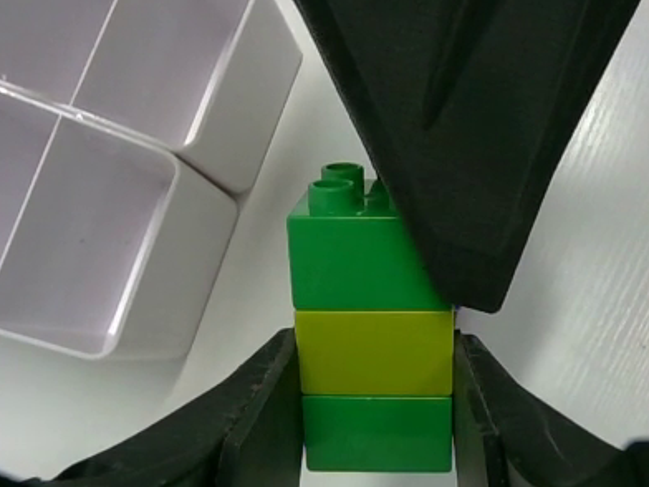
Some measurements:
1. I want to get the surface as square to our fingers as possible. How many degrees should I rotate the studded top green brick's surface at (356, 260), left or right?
turn it 3° right
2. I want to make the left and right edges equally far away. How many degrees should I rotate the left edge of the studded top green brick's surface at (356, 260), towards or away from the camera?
turn it 7° towards the camera
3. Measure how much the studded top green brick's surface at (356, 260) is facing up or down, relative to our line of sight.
20° down
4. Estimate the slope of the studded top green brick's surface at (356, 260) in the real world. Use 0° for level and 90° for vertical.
31°
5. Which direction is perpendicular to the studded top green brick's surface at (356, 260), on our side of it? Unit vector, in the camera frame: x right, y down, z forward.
(-0.15, 0.31, -0.94)
